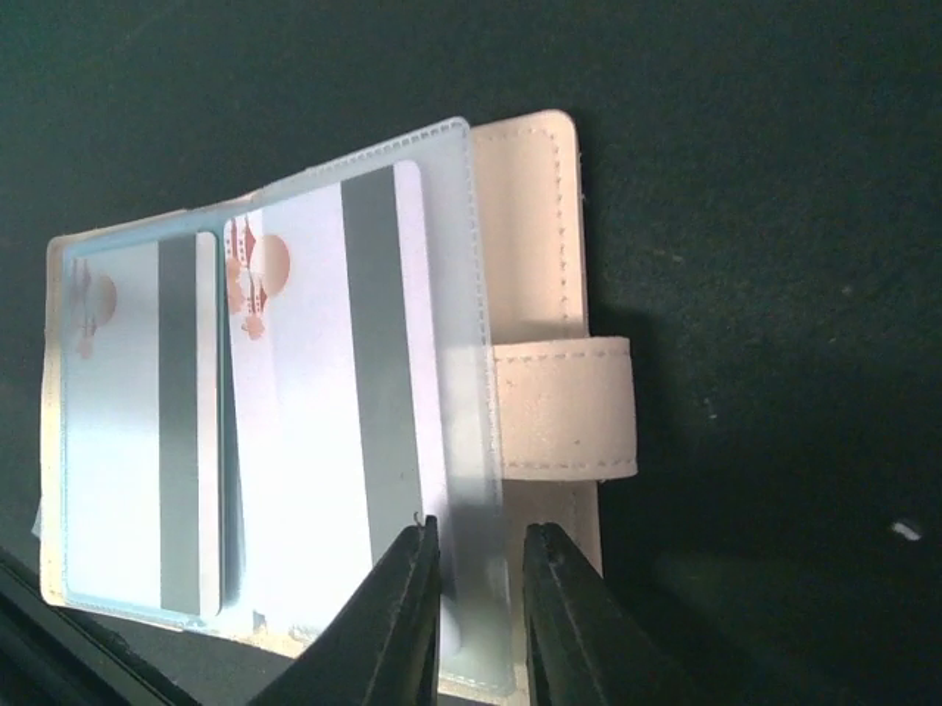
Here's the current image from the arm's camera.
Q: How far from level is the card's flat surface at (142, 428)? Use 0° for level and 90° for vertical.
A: 3 deg
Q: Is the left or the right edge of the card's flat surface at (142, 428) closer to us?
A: right
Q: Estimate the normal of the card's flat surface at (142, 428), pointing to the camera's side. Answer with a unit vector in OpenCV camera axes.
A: (-0.44, -0.01, -0.90)
